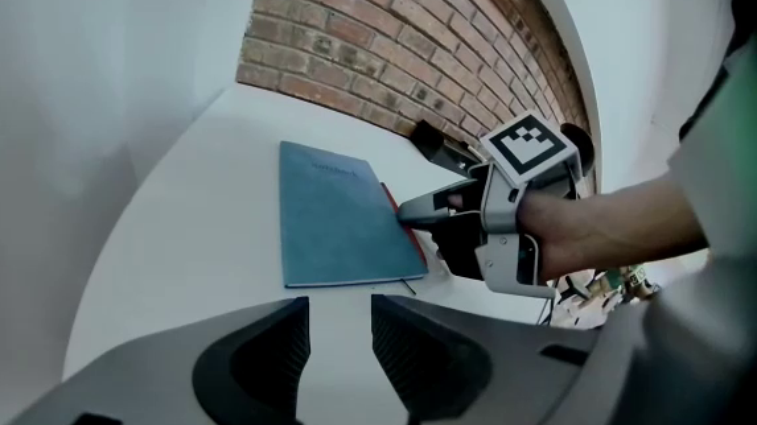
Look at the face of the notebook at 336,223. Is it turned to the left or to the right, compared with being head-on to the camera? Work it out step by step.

Normal (right, down, forward): (0.49, -0.65, -0.58)
Result: To the right

